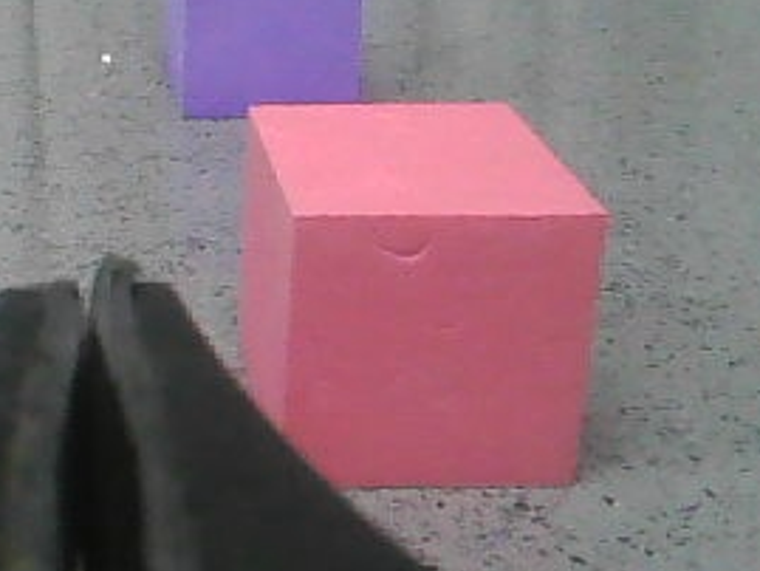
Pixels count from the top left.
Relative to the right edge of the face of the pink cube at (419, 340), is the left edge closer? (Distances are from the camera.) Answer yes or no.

Yes

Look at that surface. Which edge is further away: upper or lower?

The lower edge

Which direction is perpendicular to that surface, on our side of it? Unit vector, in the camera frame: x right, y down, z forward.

[0.16, 0.46, -0.87]

